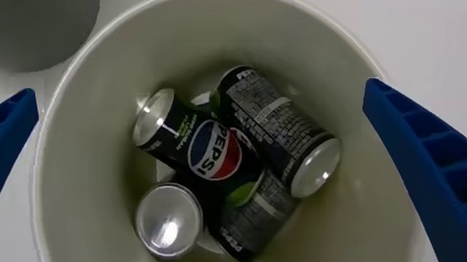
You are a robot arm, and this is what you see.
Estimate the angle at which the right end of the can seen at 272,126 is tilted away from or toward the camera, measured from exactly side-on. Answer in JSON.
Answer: {"direction": "toward", "degrees": 27}
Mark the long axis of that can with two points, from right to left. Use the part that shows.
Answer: 328,179 and 222,77
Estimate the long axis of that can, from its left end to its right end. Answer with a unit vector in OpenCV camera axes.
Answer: [0.61, 0.62, -0.49]
